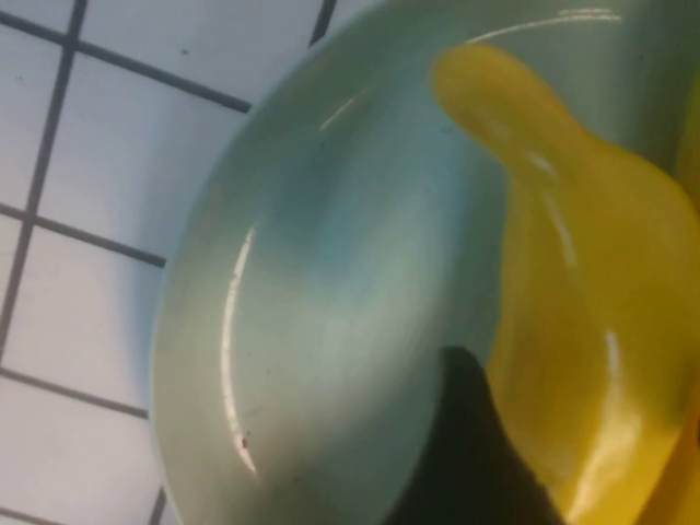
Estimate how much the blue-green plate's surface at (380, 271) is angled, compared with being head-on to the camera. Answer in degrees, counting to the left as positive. -5
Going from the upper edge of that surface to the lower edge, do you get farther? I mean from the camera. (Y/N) Y
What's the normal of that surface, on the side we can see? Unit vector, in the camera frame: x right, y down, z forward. (0.05, 0.29, -0.96)
